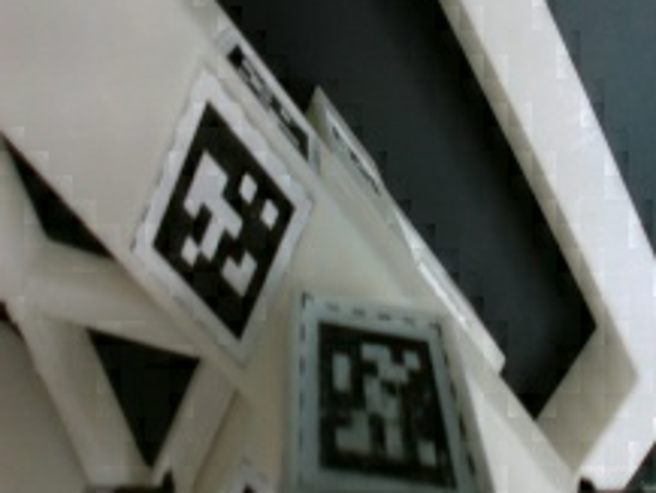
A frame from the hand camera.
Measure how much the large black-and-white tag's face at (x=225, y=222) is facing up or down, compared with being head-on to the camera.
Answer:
16 degrees down.
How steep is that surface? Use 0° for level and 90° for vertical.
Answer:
3 degrees.
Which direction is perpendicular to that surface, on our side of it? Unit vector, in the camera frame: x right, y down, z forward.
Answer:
[0.03, 0.30, -0.95]
